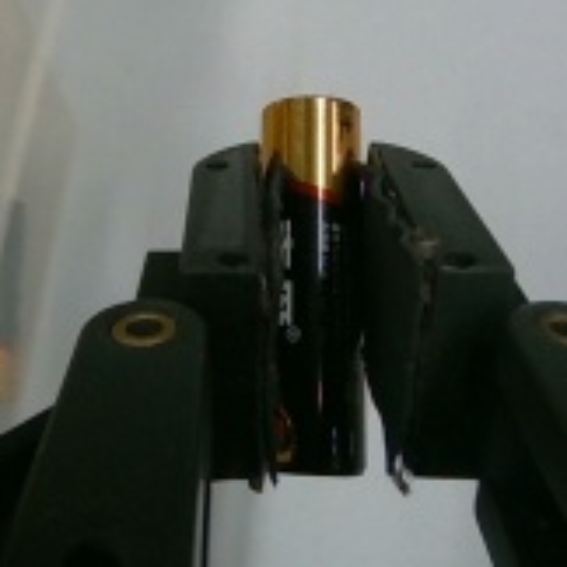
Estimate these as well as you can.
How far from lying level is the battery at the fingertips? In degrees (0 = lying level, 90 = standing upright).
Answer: 8 deg
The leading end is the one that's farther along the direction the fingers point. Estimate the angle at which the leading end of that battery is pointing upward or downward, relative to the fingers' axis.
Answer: Up by 58 deg
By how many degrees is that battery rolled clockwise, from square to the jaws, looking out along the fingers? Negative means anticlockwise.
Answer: 0
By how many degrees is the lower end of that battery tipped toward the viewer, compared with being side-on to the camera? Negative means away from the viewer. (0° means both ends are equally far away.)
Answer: 7
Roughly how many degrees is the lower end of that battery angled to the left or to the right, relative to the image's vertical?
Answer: Right by 2 deg
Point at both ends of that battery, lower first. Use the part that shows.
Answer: (320,474) and (310,96)
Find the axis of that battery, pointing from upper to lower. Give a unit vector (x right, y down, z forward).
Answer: (0.01, 0.99, -0.12)
